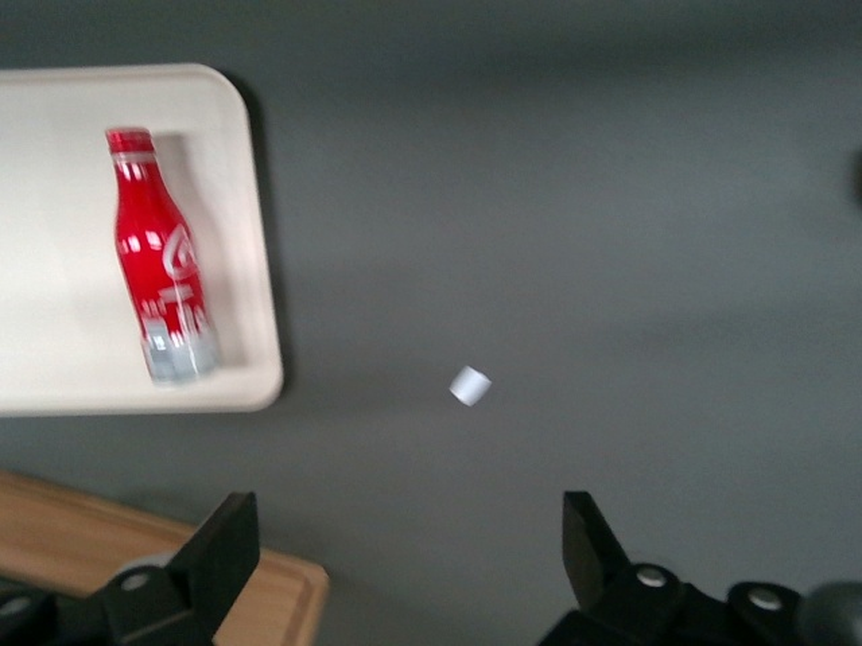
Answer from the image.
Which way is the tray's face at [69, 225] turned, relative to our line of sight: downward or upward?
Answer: down
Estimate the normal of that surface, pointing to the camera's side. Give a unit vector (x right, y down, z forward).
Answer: (-0.03, 0.28, -0.96)
